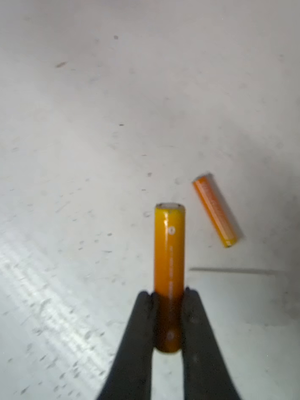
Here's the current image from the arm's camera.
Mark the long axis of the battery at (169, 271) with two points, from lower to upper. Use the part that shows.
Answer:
(167, 352) and (170, 203)
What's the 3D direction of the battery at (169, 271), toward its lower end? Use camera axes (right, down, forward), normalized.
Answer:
(-0.02, 1.00, 0.09)
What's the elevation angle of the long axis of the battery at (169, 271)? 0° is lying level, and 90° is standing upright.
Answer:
9 deg
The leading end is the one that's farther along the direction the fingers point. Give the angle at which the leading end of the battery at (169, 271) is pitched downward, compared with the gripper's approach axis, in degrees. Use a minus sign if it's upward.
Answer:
-58
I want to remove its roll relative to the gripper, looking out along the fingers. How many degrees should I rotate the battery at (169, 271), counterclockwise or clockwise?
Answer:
turn it counterclockwise by 2 deg
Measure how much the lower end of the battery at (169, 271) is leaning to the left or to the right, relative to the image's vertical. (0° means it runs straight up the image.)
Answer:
to the left by 1 deg
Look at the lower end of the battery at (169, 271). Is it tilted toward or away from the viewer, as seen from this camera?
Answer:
away from the viewer
